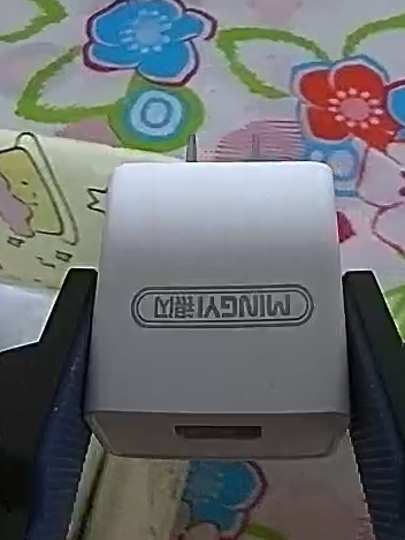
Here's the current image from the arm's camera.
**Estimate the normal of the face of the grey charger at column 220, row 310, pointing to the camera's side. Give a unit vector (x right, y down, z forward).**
x=-0.06, y=-0.46, z=-0.89

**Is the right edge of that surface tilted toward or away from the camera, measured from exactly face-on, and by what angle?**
3° toward

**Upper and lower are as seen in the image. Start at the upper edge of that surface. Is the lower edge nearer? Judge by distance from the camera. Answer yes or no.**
yes

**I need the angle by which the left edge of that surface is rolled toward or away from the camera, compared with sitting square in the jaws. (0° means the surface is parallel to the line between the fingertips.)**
3° away

